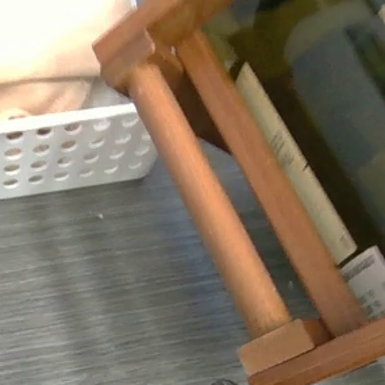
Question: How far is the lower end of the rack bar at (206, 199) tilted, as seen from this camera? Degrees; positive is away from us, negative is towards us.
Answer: -20

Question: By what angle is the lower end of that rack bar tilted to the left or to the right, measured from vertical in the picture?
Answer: Right by 28 degrees.

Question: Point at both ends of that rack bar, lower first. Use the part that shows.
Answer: (274, 330) and (135, 66)

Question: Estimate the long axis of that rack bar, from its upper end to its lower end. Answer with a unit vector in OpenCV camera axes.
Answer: x=0.44, y=0.83, z=-0.34

